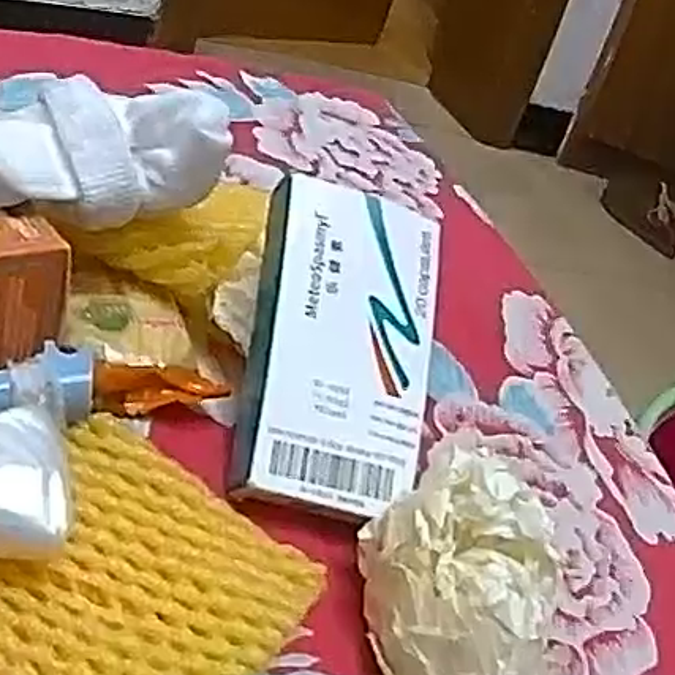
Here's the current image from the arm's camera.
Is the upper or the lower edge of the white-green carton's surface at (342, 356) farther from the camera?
The upper edge
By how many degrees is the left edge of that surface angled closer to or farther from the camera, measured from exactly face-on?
25 deg closer to the camera
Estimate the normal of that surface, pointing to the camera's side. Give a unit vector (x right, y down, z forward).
x=0.41, y=-0.22, z=-0.89
